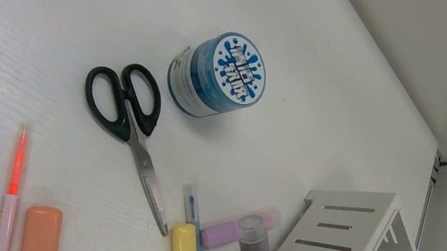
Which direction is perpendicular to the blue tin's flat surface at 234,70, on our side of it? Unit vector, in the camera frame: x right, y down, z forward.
[0.61, -0.13, -0.78]
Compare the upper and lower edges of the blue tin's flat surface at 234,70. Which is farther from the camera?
upper
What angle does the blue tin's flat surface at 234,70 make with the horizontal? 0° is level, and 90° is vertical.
0 degrees
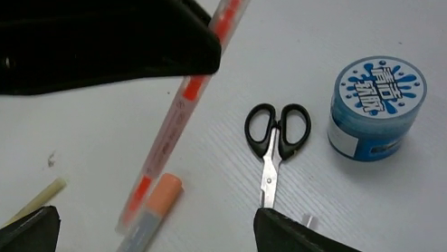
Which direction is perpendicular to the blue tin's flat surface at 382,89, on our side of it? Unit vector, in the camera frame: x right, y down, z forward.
[-0.17, -0.53, -0.83]
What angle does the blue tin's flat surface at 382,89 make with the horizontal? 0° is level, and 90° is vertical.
1 degree
